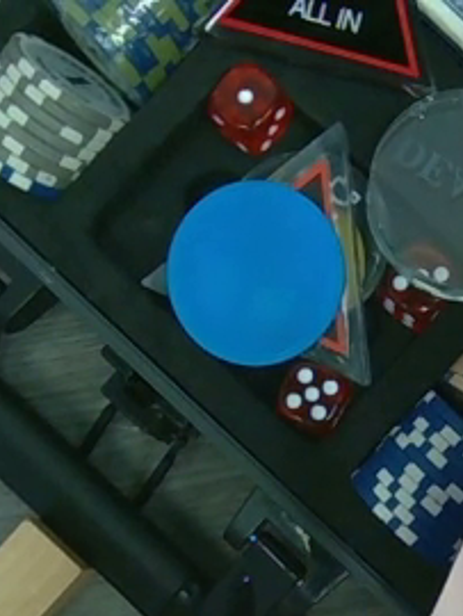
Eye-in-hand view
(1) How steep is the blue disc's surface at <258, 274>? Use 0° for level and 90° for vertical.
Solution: 11 degrees
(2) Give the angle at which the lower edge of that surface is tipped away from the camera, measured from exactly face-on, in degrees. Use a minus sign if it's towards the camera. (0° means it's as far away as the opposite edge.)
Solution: -5
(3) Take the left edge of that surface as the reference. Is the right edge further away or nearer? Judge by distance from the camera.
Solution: nearer
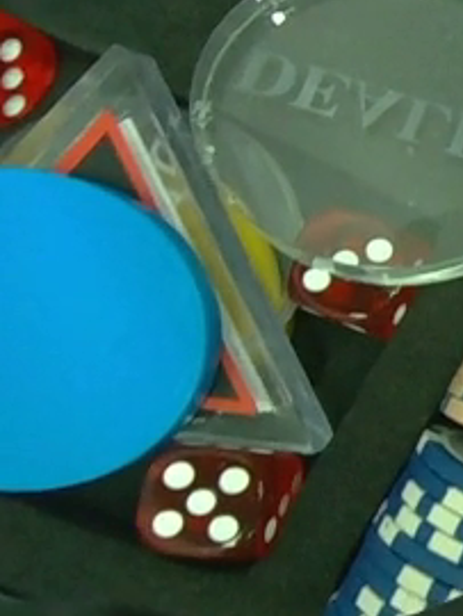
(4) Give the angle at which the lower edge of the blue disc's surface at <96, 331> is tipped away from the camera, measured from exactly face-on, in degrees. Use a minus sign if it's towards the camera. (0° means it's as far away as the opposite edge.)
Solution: 3
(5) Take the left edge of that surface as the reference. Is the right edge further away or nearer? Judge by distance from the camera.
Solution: nearer
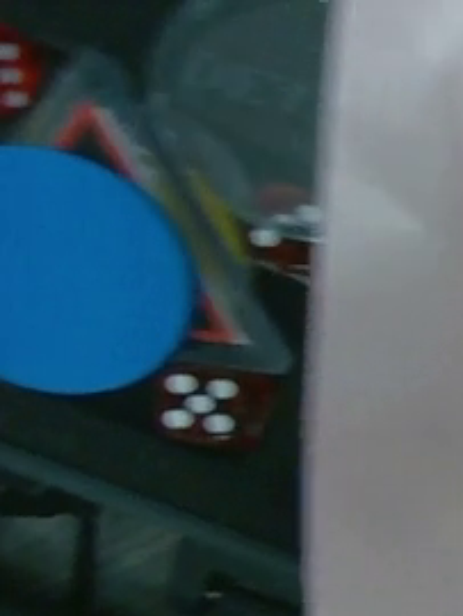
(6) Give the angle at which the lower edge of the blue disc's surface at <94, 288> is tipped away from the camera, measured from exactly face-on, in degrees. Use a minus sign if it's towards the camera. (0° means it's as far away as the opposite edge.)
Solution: 2
